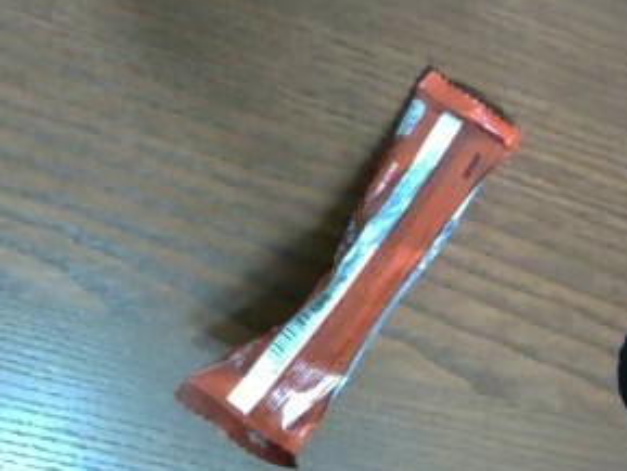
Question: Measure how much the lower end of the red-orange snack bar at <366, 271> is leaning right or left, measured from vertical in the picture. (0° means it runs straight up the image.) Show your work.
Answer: Ends: lower <242, 454>; upper <482, 100>
Result: Left by 34°.

